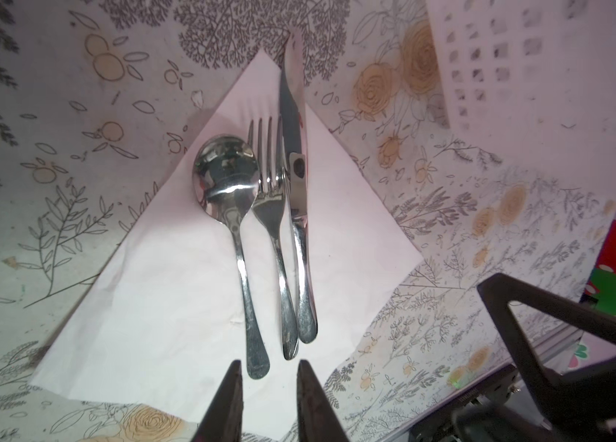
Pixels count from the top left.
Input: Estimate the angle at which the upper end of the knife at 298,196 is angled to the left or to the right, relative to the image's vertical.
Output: 4 degrees to the left
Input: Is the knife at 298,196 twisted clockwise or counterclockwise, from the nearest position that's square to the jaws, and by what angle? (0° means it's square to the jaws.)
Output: 7 degrees counterclockwise
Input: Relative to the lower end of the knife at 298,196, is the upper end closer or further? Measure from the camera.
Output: Closer
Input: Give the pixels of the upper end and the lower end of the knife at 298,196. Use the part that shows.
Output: 286,30 and 308,343
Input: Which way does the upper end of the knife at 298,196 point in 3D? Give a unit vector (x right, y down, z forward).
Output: x=-0.06, y=-0.93, z=-0.35
